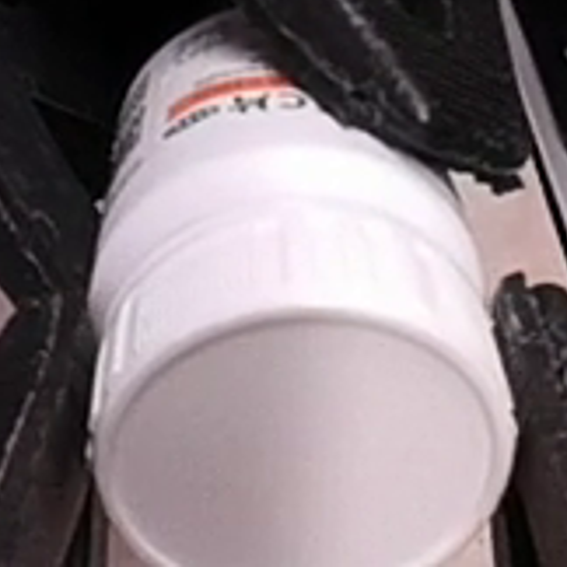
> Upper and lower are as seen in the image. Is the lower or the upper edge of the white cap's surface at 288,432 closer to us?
The upper edge
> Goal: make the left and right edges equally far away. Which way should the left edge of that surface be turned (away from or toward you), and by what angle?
Turn it 2° away from me
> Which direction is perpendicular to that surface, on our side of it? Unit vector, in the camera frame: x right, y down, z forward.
x=0.03, y=0.44, z=-0.90
